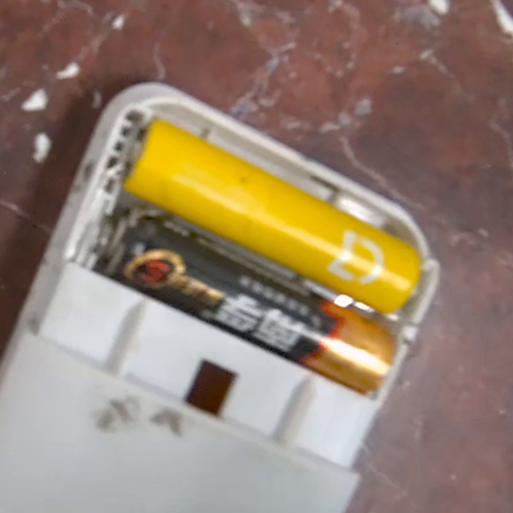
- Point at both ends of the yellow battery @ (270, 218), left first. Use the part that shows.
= (139, 151) and (412, 291)
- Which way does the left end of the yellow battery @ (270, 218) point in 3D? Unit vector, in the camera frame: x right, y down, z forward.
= [-0.84, -0.41, -0.35]
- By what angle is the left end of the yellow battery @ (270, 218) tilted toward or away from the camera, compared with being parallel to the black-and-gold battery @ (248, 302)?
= 1° away from the camera
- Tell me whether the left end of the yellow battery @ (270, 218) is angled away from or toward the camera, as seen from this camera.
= Toward the camera
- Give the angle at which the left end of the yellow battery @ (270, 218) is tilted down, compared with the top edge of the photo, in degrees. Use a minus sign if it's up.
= -27
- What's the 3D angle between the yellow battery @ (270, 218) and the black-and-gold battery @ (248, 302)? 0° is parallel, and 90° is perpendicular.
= 1°
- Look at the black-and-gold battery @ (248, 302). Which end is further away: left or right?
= The right end
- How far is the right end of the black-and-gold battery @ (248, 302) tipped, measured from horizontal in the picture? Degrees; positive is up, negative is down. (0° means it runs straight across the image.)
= -26
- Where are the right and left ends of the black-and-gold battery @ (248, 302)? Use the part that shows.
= (389, 370) and (119, 239)
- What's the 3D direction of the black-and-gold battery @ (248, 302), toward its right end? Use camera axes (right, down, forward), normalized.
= [0.84, 0.41, 0.36]
